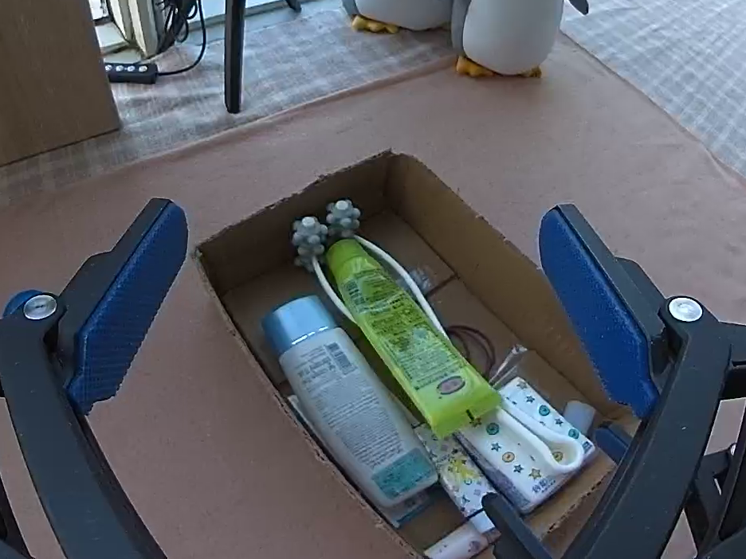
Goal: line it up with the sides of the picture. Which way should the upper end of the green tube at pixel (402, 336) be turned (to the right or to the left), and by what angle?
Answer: turn it 36° right
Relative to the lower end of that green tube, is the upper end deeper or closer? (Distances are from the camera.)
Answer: deeper
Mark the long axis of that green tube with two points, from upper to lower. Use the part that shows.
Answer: (337, 242) and (471, 425)
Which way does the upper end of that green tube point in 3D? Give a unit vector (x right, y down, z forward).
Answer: x=-0.48, y=-0.69, z=0.54
